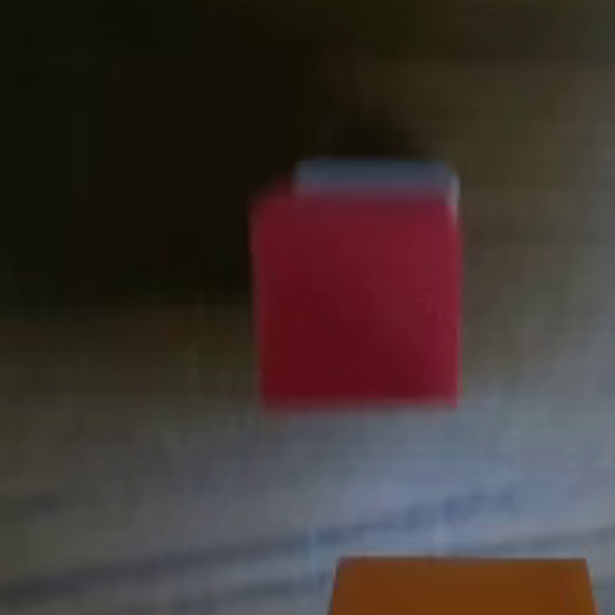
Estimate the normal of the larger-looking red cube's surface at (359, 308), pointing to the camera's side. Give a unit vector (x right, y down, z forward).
(-0.12, 0.26, -0.96)
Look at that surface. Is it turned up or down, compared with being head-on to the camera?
Down.
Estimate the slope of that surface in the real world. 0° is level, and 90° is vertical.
3 degrees.
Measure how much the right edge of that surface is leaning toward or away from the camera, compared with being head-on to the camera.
4 degrees toward.
